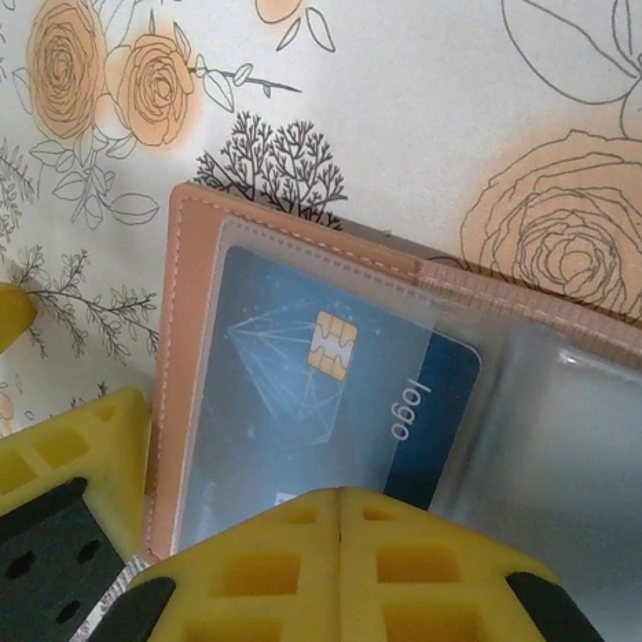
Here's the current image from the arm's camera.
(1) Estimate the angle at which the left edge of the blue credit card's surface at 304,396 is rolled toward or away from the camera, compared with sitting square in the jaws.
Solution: 34° away
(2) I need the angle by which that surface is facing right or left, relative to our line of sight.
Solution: 39° left
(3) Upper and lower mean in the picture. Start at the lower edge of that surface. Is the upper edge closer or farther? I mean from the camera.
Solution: Closer
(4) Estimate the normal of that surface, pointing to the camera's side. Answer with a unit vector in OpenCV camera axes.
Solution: [-0.58, 0.16, -0.80]
